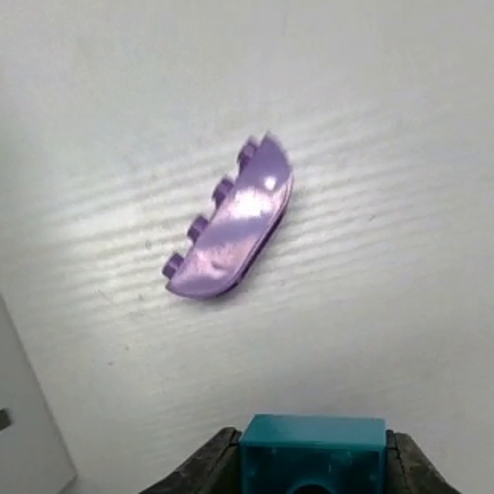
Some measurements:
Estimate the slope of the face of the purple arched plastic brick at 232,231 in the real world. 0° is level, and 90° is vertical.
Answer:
1 deg
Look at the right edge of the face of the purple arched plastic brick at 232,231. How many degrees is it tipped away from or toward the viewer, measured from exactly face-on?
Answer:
2 deg toward
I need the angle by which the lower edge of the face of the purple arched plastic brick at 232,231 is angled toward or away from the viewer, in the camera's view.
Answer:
6 deg toward
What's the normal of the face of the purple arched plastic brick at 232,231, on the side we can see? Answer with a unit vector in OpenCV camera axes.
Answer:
(-0.01, -0.08, -1.00)
